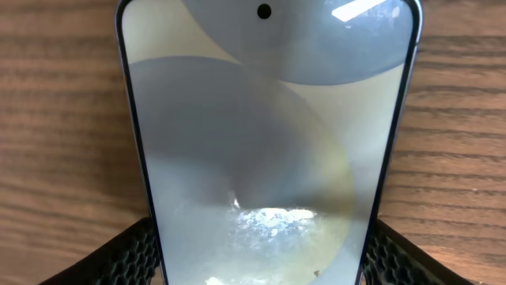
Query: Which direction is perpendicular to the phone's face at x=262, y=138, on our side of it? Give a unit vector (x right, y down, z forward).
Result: x=-0.04, y=0.39, z=-0.92
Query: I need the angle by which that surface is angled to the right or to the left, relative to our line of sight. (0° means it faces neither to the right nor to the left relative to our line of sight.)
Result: 0°
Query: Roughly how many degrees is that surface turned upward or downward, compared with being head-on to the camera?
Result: down by 22°
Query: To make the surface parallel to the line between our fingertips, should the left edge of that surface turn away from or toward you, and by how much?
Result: turn it toward me by 2°
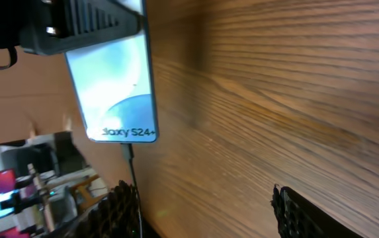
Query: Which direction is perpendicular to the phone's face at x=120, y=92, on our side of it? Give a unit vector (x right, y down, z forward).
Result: x=-0.07, y=0.48, z=-0.88
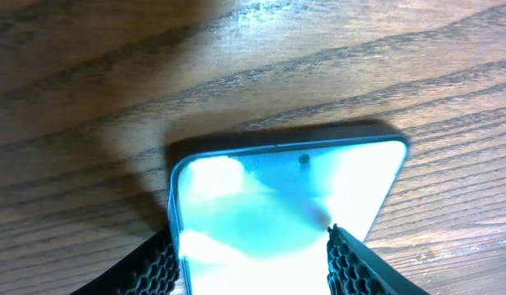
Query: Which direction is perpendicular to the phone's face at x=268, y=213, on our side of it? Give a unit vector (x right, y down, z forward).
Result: x=0.25, y=0.55, z=-0.80
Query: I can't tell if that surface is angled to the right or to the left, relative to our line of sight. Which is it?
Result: right
